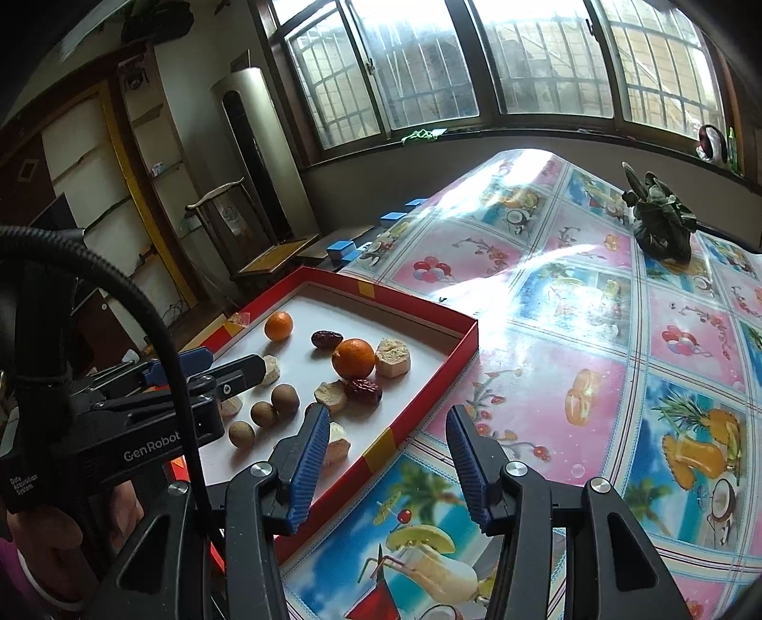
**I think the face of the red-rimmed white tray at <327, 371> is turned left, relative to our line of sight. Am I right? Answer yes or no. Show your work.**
Normal (right, down, forward): [-0.23, -0.78, -0.58]
Result: Yes.

